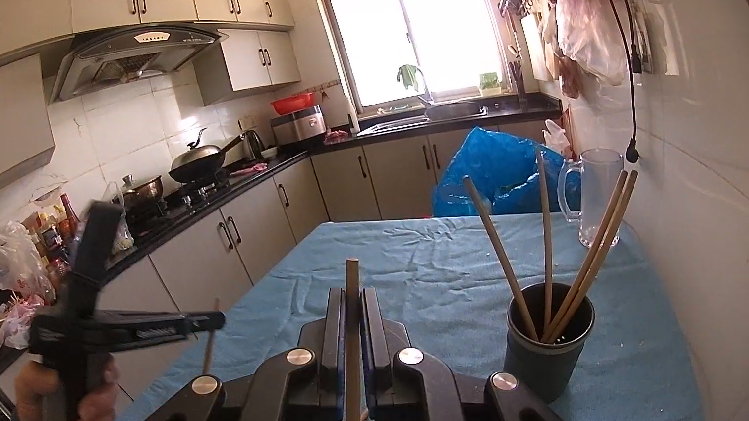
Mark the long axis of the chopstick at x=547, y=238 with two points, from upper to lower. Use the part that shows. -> x=537, y=146 and x=546, y=331
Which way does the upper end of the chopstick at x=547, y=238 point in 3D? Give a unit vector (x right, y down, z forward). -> [-0.09, -0.99, 0.04]
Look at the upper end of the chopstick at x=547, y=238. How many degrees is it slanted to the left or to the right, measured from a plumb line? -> 8° to the left
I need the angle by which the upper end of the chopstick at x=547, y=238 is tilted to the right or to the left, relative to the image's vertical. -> 3° to the left
